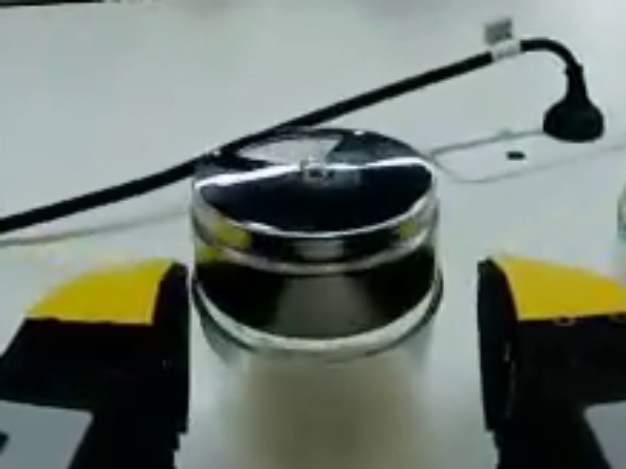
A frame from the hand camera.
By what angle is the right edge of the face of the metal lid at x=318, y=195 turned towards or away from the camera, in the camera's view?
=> 3° towards the camera
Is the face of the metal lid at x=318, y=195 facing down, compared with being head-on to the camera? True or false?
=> False
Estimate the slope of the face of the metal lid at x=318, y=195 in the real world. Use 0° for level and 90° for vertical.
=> 4°
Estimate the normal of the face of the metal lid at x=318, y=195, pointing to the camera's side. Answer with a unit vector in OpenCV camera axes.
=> (-0.03, -0.81, -0.58)
